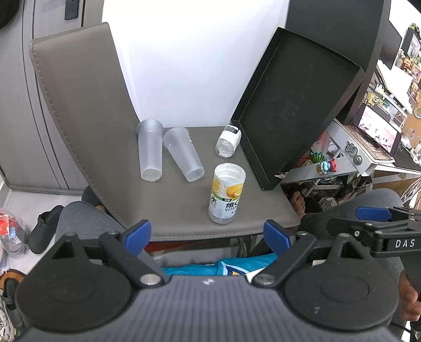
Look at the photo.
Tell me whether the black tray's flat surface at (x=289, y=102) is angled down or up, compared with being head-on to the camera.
Up

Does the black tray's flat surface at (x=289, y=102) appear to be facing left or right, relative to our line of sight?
Left

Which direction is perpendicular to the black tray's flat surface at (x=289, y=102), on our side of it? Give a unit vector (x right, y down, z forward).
(-0.91, -0.08, -0.40)

